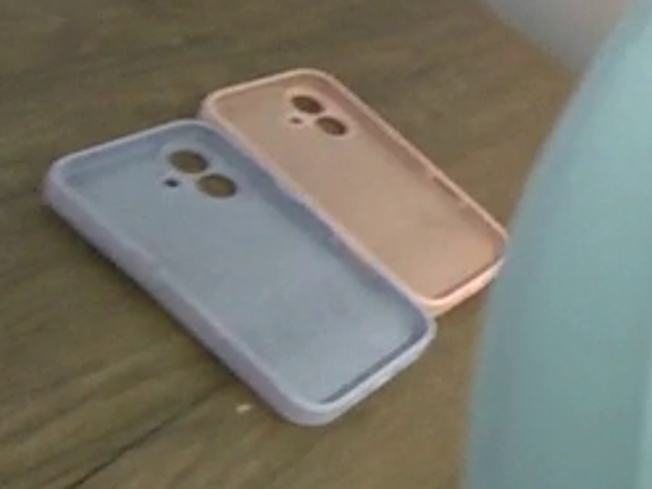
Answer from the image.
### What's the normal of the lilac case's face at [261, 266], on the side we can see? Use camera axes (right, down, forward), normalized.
[0.34, -0.69, -0.64]

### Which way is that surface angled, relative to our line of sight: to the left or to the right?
right

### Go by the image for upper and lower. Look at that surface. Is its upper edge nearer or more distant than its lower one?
more distant

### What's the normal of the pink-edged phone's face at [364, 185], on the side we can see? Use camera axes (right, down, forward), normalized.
[0.34, -0.67, -0.66]

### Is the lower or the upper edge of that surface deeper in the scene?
upper

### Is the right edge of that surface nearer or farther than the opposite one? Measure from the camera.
farther

